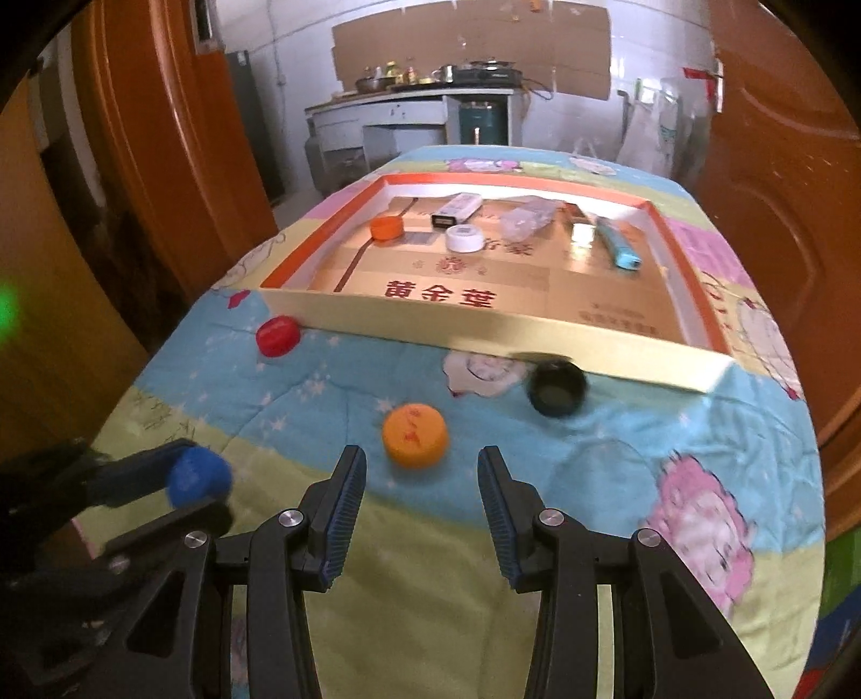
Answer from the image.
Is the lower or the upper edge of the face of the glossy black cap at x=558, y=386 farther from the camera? upper
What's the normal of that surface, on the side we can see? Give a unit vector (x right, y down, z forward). [-0.31, -0.58, -0.76]
